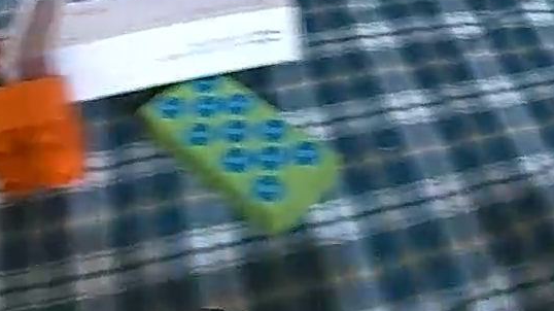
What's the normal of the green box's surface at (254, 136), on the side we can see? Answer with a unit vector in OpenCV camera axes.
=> [-0.03, -0.60, -0.80]
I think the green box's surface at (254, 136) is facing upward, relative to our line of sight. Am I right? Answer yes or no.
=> yes
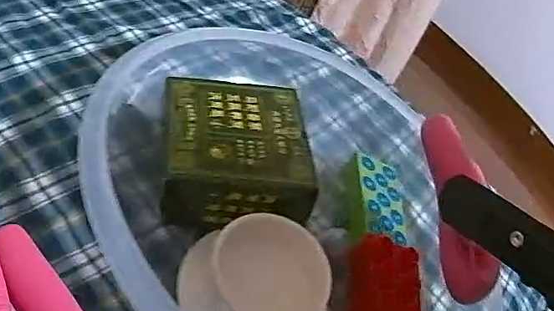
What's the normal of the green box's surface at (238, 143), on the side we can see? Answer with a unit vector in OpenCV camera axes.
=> [0.25, -0.69, -0.68]
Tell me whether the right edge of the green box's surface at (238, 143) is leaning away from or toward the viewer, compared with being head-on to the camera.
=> away
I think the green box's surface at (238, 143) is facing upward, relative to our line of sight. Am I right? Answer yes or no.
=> yes
